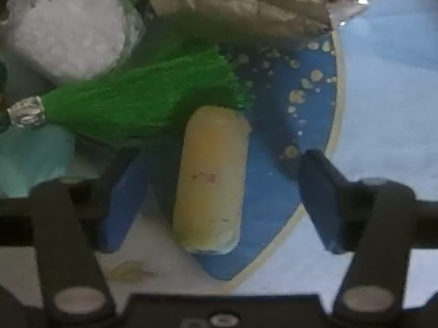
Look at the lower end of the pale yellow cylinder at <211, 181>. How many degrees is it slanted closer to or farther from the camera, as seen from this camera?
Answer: 23 degrees closer to the camera
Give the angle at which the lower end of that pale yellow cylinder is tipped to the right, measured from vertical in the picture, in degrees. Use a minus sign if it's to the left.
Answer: -6
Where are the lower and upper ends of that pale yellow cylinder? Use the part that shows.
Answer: <202, 255> and <219, 106>
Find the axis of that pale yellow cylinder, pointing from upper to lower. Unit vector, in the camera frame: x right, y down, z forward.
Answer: (-0.09, 0.90, -0.42)
